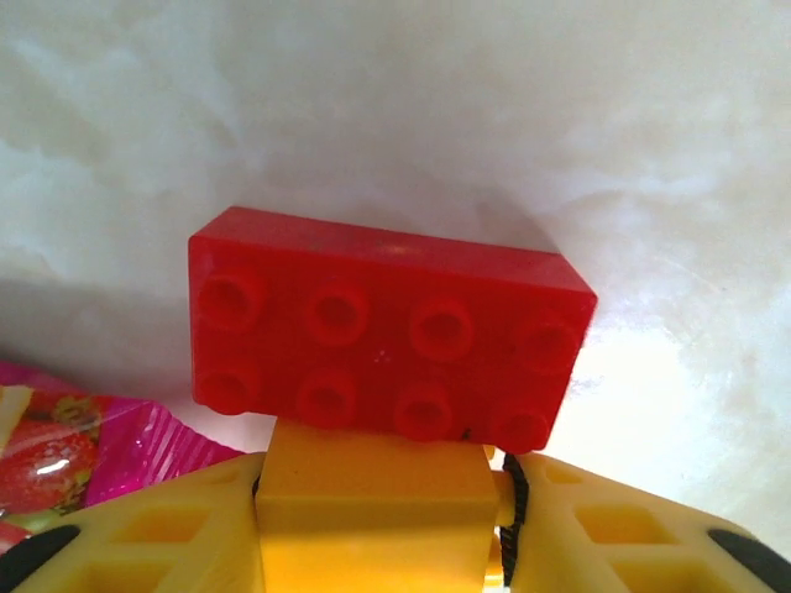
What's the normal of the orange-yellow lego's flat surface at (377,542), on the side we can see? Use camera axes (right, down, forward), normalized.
(0.06, 0.31, -0.95)
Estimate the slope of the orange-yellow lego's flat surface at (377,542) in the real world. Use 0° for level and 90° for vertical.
8°.
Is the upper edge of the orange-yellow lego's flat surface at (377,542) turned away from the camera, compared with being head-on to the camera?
No.
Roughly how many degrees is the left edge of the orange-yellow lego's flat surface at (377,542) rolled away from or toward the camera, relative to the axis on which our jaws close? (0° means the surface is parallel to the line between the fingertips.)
3° toward.
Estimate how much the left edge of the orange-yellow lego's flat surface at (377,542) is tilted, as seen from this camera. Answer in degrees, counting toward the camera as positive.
3
